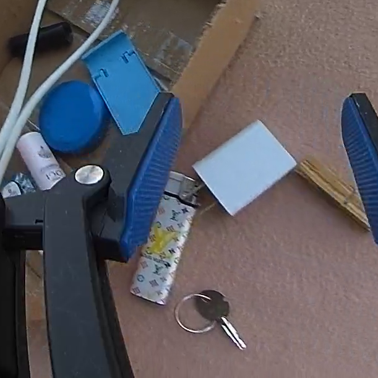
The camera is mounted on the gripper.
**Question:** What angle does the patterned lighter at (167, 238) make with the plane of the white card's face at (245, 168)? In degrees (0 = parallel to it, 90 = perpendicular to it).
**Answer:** 0°

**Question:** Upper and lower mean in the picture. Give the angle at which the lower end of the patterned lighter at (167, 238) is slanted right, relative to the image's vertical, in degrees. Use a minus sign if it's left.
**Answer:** -18

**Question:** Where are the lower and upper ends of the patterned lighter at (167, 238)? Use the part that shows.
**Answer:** (147, 300) and (187, 176)

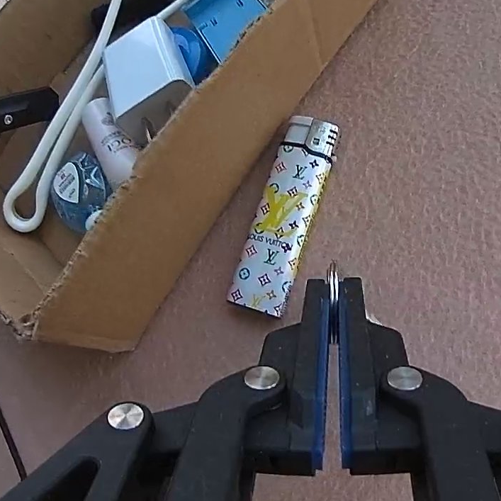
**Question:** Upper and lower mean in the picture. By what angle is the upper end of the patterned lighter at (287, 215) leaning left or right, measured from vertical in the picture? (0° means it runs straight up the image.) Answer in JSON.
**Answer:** {"direction": "right", "degrees": 19}

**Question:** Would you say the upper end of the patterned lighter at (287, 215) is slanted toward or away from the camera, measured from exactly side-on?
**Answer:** away

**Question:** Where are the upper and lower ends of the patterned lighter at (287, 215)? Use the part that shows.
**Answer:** (320, 119) and (254, 312)

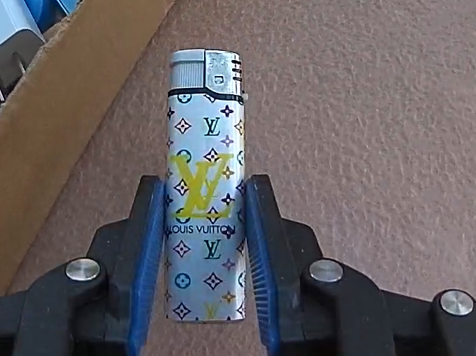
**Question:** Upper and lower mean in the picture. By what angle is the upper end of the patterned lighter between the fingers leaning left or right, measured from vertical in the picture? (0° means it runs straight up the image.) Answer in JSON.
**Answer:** {"direction": "right", "degrees": 2}

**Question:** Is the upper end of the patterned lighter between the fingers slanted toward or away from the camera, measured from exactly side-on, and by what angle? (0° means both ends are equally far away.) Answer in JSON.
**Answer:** {"direction": "away", "degrees": 4}

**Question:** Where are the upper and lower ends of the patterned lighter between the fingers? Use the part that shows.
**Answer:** (209, 50) and (201, 322)

